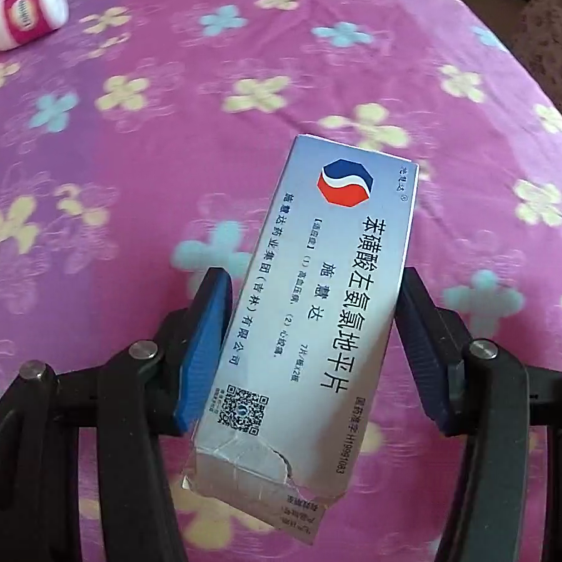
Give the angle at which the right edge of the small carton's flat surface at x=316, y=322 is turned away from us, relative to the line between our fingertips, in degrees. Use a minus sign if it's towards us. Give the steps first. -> Normal (right, down, forward): x=0.00, y=-0.27, z=-0.96
Line between the fingertips: x=1.00, y=0.01, z=-0.06
Result: 3
